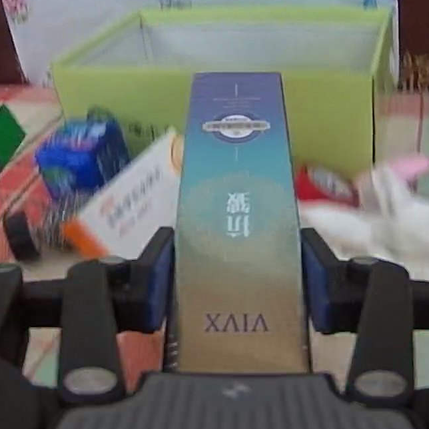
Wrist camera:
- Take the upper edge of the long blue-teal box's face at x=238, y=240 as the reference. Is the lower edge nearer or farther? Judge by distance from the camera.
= nearer
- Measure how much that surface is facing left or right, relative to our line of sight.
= 2° left
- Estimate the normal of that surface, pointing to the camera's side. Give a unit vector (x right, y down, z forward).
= [-0.06, -0.62, -0.78]
